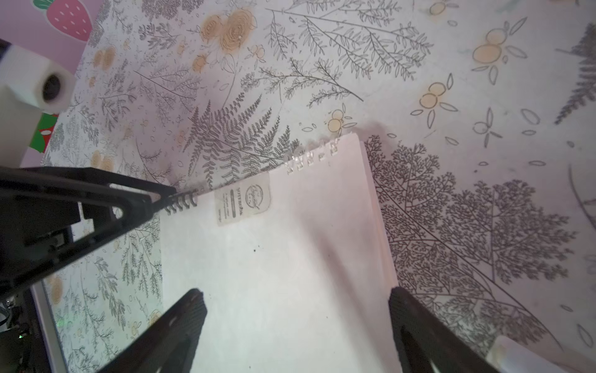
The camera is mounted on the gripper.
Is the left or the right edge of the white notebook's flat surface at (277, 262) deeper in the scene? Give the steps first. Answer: Normal (right, down, forward): [-0.44, -0.17, -0.88]
Result: Left.
